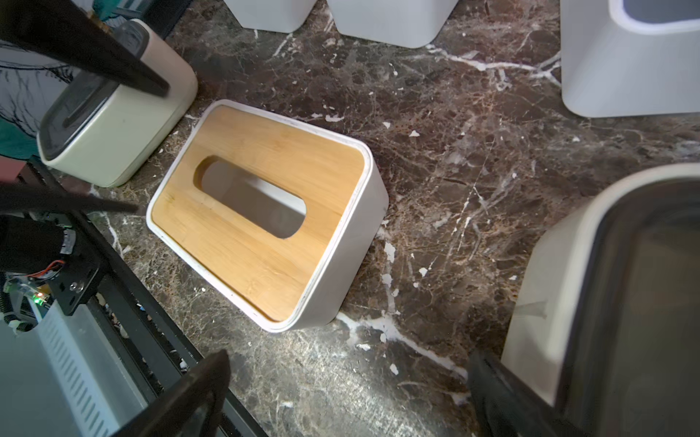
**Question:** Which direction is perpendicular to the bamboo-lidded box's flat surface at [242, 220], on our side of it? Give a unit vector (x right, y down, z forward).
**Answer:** x=-0.29, y=-0.30, z=-0.91

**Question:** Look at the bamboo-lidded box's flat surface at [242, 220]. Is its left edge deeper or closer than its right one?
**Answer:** deeper

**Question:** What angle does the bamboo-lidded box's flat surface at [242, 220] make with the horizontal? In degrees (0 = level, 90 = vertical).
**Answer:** 2°

